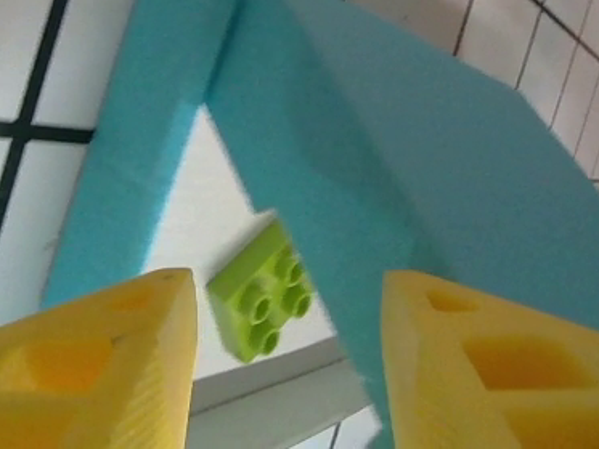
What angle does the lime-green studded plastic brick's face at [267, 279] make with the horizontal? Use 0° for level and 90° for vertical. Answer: 7 deg
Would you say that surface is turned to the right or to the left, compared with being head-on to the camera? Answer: To the right
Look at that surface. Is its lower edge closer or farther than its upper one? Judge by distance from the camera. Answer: Farther
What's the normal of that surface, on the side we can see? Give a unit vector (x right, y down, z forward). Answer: [0.71, 0.35, -0.61]
